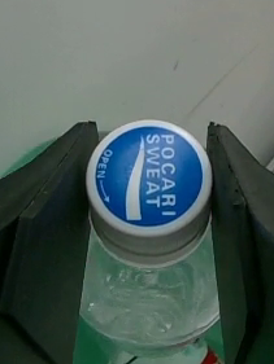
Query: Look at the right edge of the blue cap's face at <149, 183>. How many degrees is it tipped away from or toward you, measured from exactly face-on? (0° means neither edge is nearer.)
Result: 0°
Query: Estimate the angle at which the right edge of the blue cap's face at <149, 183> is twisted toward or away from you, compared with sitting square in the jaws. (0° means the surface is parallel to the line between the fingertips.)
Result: away from me by 2°
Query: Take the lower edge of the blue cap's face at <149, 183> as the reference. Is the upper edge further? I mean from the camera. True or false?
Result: true
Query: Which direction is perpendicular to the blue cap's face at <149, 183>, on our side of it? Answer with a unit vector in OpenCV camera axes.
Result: [-0.02, -0.41, -0.91]
